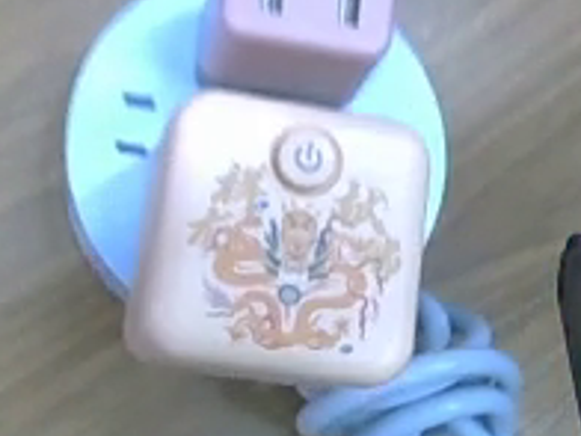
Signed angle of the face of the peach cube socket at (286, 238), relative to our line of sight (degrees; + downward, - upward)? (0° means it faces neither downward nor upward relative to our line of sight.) -8
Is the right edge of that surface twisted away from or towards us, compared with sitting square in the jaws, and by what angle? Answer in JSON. {"direction": "away", "degrees": 13}
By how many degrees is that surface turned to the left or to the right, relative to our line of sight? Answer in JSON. {"direction": "right", "degrees": 13}
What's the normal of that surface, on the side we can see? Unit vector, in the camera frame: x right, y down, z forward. [0.22, -0.15, -0.96]
